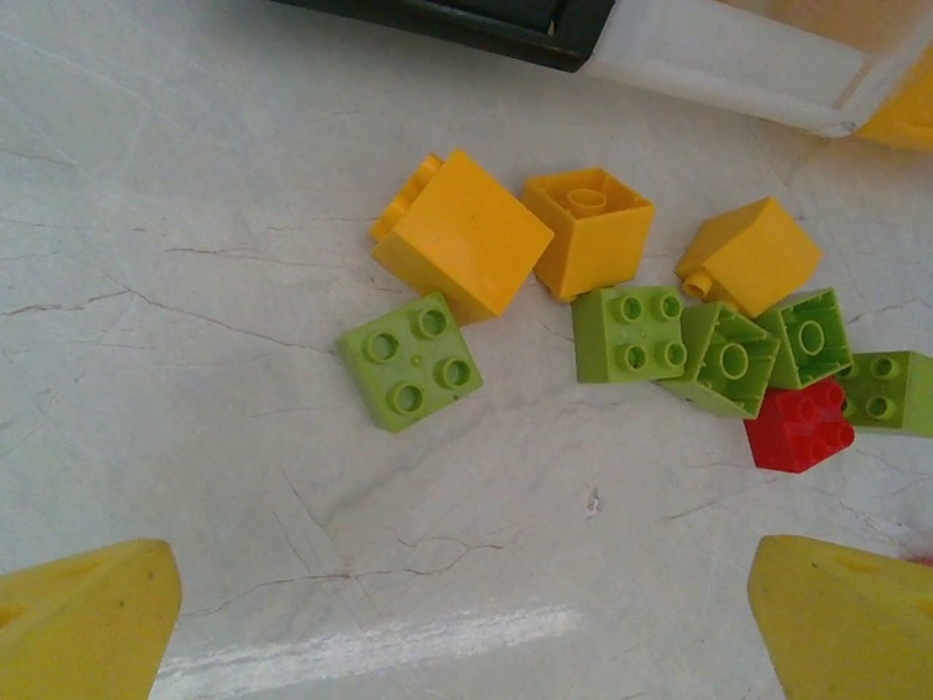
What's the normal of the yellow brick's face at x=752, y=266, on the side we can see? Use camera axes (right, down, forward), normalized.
[-0.17, 0.48, -0.86]
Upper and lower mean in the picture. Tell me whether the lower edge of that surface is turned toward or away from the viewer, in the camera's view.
away
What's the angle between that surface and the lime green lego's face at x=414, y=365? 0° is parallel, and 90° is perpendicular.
42 degrees
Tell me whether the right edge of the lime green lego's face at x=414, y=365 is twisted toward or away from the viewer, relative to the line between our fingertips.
away
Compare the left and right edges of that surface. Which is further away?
right
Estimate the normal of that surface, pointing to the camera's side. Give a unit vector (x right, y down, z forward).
[0.34, -0.02, -0.94]
